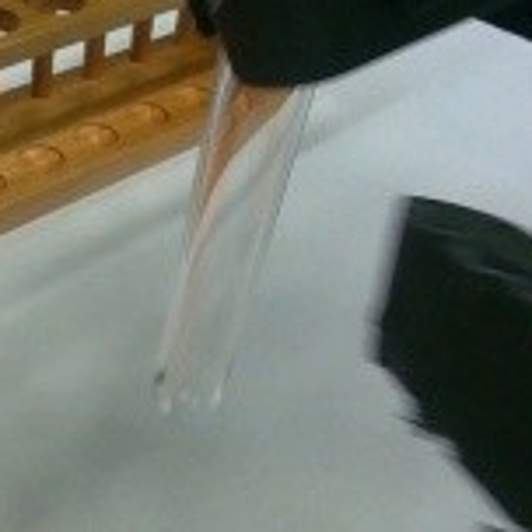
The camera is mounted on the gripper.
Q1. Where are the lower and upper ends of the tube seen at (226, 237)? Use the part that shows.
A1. (182, 415) and (270, 55)

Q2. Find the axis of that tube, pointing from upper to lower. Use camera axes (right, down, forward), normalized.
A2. (-0.22, 0.73, 0.64)

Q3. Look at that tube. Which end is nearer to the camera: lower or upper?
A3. the upper end

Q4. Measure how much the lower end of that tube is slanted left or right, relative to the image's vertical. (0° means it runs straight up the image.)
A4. 14° left

